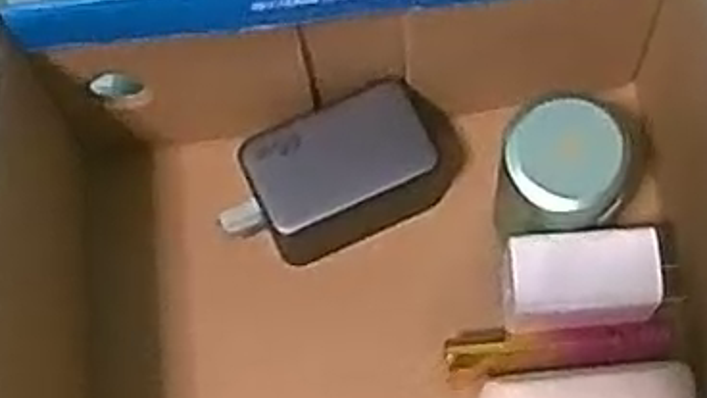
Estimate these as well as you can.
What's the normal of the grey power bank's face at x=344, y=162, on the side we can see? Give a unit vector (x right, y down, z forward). (-0.05, -0.33, -0.94)
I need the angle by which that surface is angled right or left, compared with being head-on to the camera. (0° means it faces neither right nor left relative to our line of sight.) left by 3°
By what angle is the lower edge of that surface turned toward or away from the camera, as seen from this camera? toward by 21°
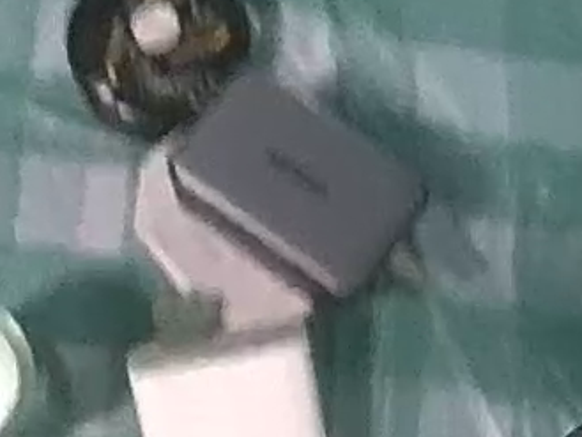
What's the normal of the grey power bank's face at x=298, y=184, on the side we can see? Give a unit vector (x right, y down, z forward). (0.05, -0.24, -0.97)
